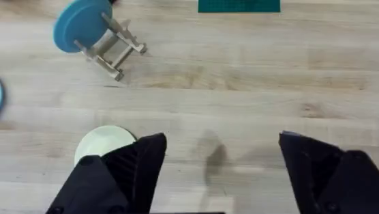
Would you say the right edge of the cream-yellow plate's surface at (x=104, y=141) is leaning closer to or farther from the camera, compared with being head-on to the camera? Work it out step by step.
Normal (right, down, forward): [-0.17, -0.20, -0.96]
Result: closer to the camera

